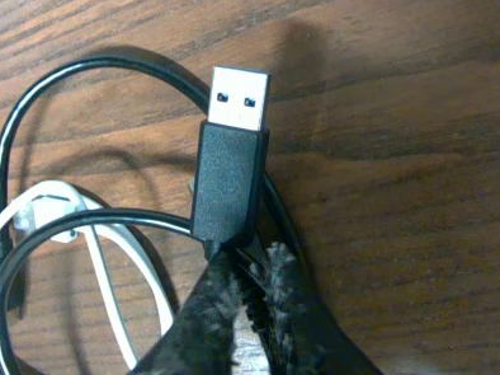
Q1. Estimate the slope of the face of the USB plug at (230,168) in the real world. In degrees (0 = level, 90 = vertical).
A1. 13°

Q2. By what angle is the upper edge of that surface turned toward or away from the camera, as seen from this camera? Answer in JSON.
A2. {"direction": "toward", "degrees": 7}

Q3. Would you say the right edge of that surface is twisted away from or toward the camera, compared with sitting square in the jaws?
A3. toward

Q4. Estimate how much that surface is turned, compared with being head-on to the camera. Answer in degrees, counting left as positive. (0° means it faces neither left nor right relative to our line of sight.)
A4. 15

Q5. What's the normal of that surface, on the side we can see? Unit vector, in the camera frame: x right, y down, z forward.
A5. [-0.21, 0.16, -0.96]

